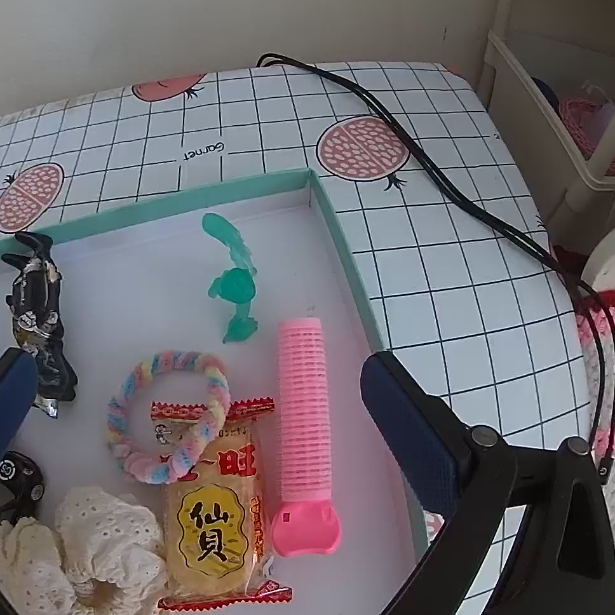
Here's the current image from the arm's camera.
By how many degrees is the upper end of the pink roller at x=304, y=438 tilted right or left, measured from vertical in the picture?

0°

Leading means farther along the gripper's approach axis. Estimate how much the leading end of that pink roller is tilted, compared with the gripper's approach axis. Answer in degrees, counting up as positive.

39

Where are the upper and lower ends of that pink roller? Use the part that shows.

x=300, y=318 and x=302, y=556

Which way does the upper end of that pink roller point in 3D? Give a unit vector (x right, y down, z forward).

[-0.08, -0.90, 0.43]

